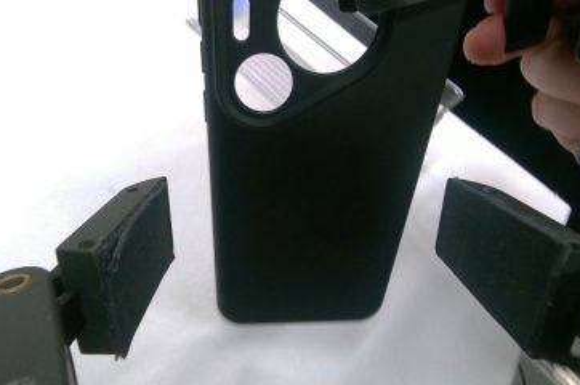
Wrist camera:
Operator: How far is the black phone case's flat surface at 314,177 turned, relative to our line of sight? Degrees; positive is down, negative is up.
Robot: 25
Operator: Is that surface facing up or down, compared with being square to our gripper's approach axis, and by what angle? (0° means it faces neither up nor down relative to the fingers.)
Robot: 9 degrees down
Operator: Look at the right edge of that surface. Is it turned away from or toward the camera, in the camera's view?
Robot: Away
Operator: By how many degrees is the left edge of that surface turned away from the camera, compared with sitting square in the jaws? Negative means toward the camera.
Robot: -6
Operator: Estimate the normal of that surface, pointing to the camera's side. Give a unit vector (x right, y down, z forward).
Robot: x=0.16, y=0.46, z=-0.88
